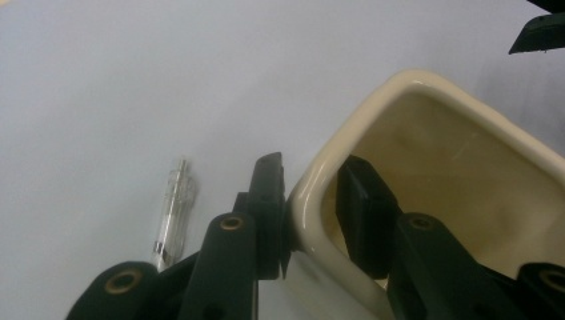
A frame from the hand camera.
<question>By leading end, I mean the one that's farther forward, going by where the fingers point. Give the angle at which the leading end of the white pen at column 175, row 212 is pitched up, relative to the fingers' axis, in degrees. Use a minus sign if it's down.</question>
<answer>46</answer>
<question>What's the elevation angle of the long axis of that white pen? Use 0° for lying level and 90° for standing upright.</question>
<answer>1 degree.</answer>
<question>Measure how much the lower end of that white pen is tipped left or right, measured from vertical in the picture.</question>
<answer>11 degrees left.</answer>
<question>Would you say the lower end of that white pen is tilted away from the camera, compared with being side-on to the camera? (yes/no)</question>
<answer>No.</answer>
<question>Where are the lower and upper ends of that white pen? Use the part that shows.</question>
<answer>column 164, row 271 and column 186, row 158</answer>
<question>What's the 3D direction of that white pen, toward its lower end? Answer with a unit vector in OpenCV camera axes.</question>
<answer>(-0.03, 0.89, -0.45)</answer>
